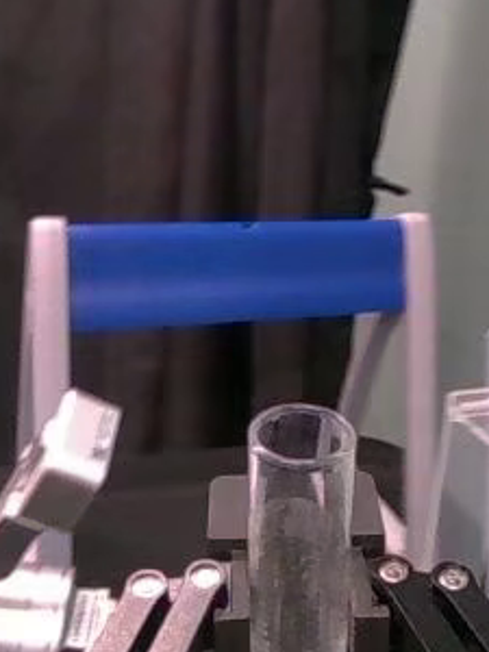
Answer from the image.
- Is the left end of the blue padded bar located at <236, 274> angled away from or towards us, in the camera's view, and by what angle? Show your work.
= Ends: left <69, 284>; right <402, 264>
Axis, right to left (right, down, forward): x=-0.94, y=0.08, z=-0.34
Result: towards by 21°
